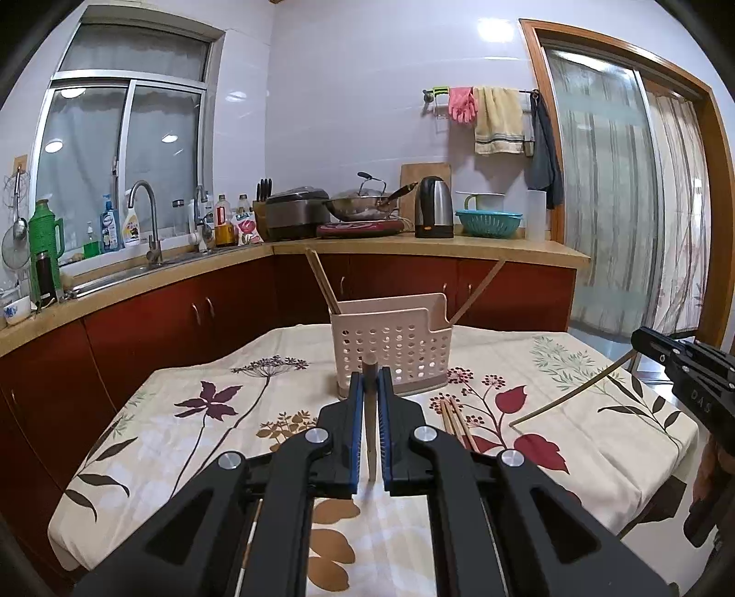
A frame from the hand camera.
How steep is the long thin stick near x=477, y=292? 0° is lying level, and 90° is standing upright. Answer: 56°.
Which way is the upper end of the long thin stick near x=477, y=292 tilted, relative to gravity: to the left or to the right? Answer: To the right.
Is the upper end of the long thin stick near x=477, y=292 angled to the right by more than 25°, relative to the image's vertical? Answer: Yes.
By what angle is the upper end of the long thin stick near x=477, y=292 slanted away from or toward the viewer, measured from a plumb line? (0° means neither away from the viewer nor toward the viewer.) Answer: 6° toward the viewer.
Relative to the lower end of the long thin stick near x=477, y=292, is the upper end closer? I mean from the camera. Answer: Yes.
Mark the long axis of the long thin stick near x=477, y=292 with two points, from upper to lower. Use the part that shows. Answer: x=504, y=259 and x=450, y=324
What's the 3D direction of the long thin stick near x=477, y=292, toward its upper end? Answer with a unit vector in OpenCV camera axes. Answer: (0.45, -0.73, -0.52)
